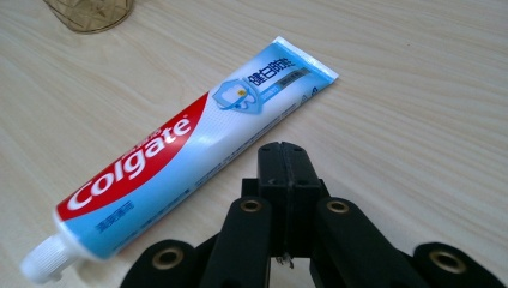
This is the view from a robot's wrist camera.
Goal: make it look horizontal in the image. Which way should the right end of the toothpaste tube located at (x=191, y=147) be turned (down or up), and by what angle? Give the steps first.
Ends: right (x=317, y=47); left (x=29, y=277)
Result: turn it down by 39°

